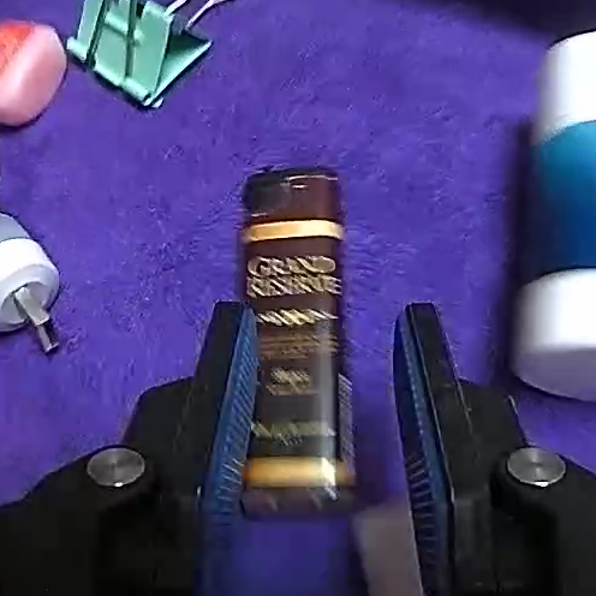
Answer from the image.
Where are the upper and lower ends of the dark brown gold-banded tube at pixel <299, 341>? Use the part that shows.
<293, 167> and <306, 513>
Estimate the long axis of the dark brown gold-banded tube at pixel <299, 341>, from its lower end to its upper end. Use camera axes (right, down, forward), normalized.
[-0.03, -0.92, 0.40]
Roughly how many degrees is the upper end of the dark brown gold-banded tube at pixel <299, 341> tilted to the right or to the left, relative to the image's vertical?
to the left by 2 deg
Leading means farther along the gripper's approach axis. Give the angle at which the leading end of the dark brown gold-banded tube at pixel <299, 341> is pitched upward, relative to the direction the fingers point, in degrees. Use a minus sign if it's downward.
39
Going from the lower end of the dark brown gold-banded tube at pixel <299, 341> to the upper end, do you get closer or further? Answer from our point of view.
further
